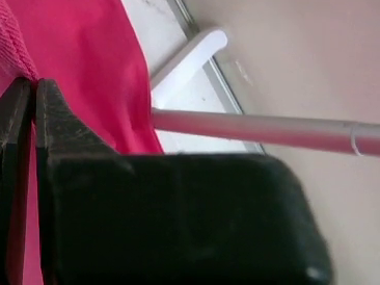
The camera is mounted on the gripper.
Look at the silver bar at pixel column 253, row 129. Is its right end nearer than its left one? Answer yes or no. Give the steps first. Ends: right column 379, row 142; left column 151, row 119
Axis, left to right (right, down, forward): [0.72, 0.09, -0.69]
Result: Yes
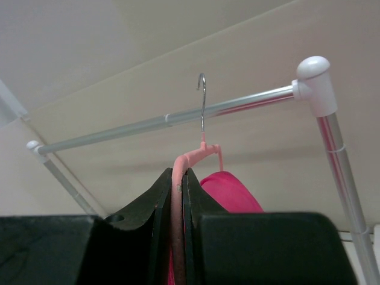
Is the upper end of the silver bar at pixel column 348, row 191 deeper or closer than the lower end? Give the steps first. Ends: upper column 326, row 115; lower column 375, row 284
Axis, lower to upper (right, down, forward): [-0.47, -0.80, -0.39]
Result: Closer
